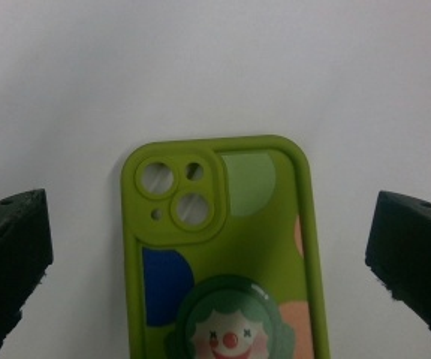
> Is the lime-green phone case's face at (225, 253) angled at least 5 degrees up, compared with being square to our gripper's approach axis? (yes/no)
Yes
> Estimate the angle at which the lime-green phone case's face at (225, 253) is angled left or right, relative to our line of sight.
9 degrees right
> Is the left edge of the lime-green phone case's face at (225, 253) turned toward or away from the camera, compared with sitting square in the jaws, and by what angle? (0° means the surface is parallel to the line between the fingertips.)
1 degree toward
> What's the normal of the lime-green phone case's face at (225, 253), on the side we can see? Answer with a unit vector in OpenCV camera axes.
x=0.13, y=-0.10, z=-0.99
